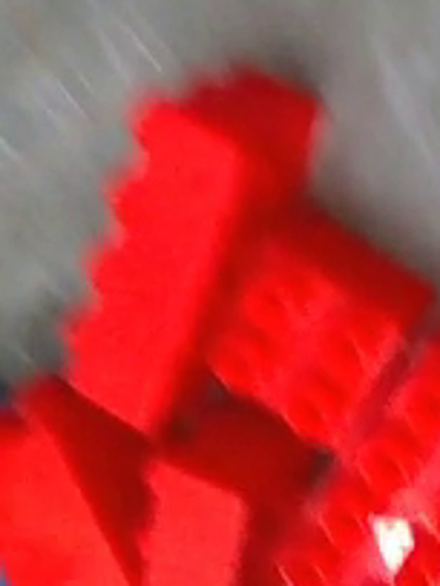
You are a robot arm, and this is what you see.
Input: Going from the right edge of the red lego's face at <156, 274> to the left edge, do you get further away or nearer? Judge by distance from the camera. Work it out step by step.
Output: Normal (right, down, forward): x=-0.52, y=0.36, z=-0.78
Result: further away
